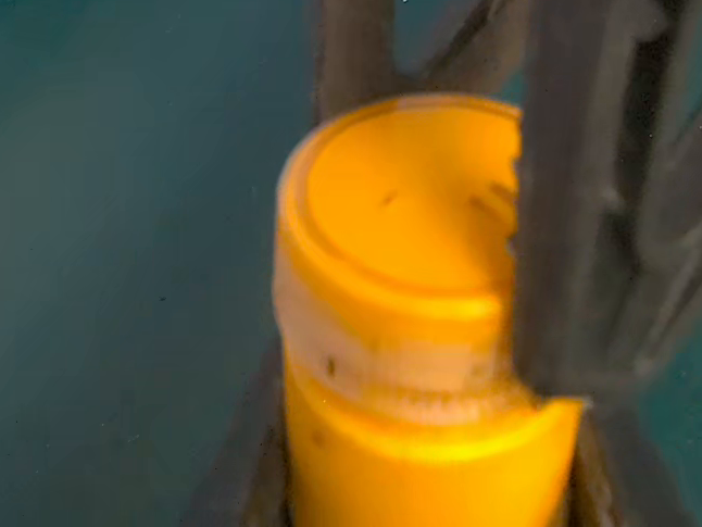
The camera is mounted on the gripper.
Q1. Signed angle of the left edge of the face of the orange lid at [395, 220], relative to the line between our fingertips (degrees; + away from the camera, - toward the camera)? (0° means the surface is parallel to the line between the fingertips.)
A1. -3

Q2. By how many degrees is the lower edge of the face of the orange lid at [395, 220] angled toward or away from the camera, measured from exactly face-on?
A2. 43 deg toward

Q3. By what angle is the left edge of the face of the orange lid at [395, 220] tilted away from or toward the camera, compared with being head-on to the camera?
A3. 3 deg toward

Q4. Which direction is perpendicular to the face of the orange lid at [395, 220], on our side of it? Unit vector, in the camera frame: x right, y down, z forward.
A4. (0.00, -0.65, -0.76)

